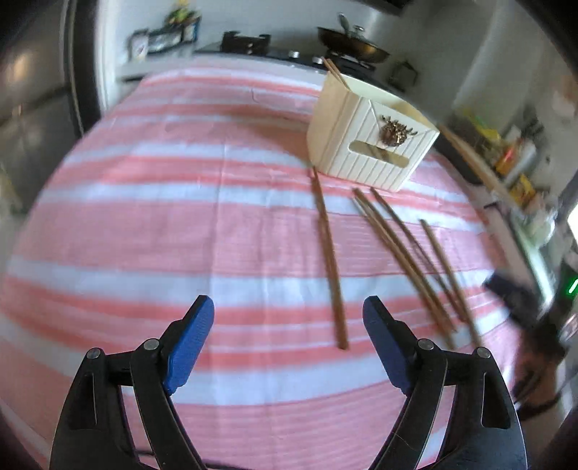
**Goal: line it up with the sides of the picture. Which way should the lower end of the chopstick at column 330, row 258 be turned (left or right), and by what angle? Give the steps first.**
Ends: lower column 343, row 350; upper column 312, row 166
Result: turn it 10° left

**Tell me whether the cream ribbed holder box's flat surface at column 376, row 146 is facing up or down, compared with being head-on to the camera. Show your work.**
Normal (right, down, forward): [0.01, 0.81, -0.59]
Result: down

